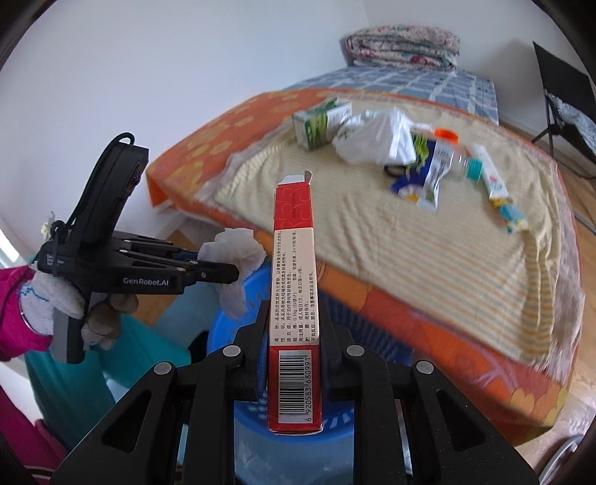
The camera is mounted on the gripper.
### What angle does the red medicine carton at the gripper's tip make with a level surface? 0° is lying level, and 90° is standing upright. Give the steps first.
Ends: lower (293, 435); upper (293, 170)
Axis, upper to lower (right, down, forward): x=0.01, y=0.81, z=-0.59
Up: x=-0.23, y=-0.60, z=-0.77
Result: 2°

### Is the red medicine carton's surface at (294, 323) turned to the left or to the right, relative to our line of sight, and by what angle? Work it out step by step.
Normal (right, down, forward): x=-0.08, y=-0.59, z=-0.81
Result: 5° to the left

